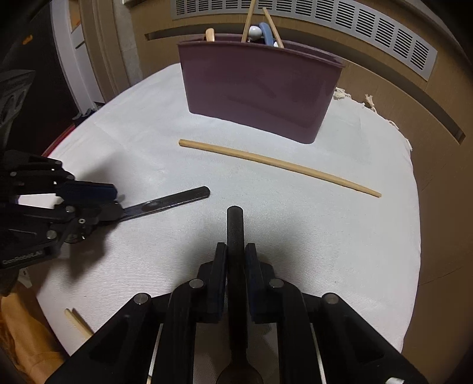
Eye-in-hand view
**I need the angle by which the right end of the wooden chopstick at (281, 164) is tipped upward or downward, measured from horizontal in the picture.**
downward by 15 degrees

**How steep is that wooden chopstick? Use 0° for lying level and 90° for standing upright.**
0 degrees

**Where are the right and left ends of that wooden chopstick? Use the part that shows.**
(381, 196) and (178, 142)

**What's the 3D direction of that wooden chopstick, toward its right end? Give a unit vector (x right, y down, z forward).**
x=0.96, y=0.25, z=-0.14

